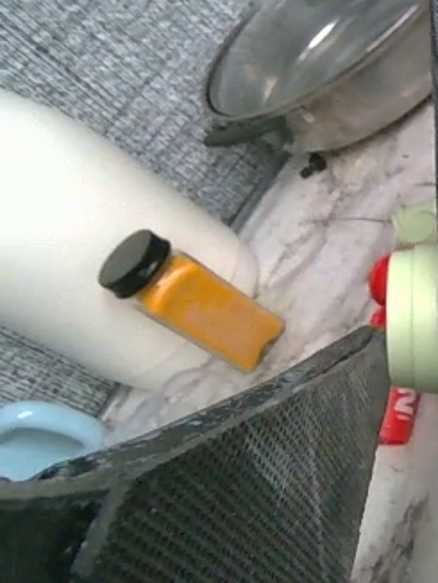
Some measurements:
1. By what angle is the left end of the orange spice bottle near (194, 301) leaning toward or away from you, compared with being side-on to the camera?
22° toward.
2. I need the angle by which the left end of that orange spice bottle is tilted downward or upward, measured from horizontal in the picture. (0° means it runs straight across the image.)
33° up.
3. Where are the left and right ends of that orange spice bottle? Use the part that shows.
(114, 249) and (269, 349)
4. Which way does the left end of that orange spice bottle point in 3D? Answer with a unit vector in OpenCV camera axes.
x=-0.74, y=-0.55, z=-0.39
